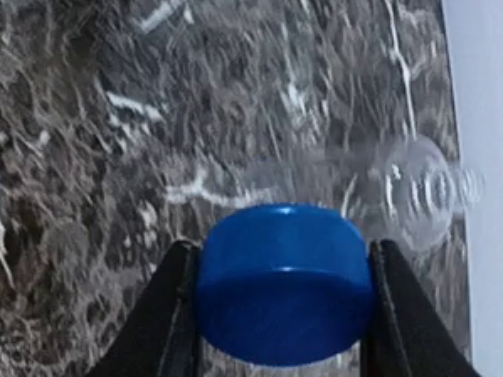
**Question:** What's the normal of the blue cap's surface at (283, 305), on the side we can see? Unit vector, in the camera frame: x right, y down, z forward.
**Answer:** [-0.02, 0.59, -0.80]

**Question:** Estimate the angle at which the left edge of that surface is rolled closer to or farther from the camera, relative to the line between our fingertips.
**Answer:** closer by 2°

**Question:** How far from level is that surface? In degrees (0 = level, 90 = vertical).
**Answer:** 55°

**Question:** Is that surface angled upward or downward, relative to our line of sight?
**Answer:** down

